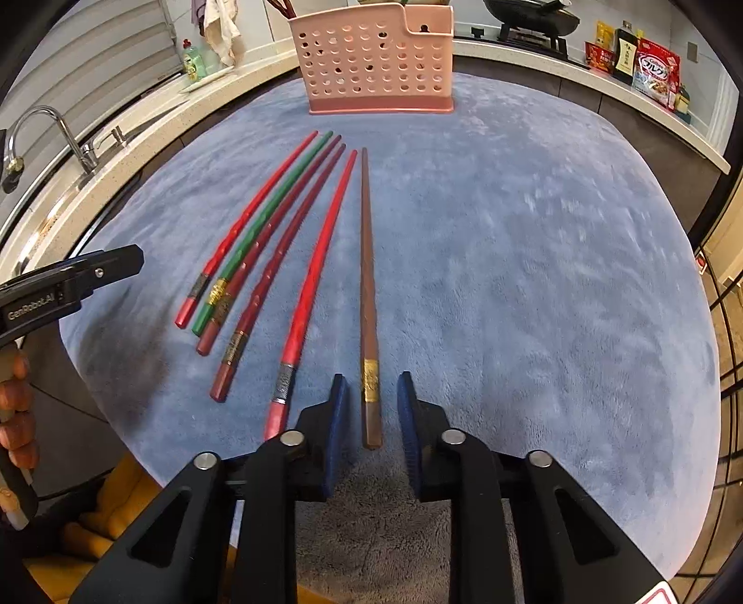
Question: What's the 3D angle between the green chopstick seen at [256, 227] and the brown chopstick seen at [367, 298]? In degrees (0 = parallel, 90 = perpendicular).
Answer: 16°.

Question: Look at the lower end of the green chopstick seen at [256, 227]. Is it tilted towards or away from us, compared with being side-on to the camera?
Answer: Towards us.

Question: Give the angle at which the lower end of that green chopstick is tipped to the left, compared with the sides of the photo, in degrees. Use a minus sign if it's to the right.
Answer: 34

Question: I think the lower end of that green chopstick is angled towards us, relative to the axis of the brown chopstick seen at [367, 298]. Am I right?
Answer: No.

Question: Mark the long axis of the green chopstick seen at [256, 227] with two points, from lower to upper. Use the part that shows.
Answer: [195, 334] and [332, 131]

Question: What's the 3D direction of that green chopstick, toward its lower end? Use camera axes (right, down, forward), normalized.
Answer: [-0.25, 0.83, -0.51]

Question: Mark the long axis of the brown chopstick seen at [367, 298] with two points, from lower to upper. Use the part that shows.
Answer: [372, 449] and [364, 147]

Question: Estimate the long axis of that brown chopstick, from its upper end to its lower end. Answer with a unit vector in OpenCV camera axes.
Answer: [0.03, 0.84, -0.54]

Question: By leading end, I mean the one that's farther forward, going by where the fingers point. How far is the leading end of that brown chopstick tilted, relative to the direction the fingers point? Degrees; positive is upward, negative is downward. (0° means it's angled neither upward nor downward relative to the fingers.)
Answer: 44

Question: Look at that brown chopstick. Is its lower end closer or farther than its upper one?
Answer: Closer.

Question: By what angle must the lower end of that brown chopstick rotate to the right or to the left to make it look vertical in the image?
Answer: Turn it 1° to the left.

